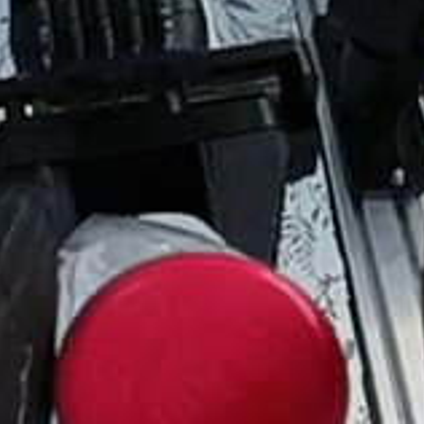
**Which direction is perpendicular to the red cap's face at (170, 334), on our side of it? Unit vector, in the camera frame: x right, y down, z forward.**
x=0.09, y=-0.12, z=-0.99

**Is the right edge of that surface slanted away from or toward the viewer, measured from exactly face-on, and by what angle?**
3 degrees away from the viewer

